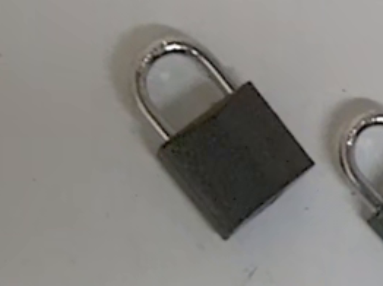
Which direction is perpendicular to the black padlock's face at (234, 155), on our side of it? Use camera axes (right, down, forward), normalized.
[0.21, -0.26, -0.94]
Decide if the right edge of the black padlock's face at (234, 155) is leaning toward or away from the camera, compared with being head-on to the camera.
away from the camera
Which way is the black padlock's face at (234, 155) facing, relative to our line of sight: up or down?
up
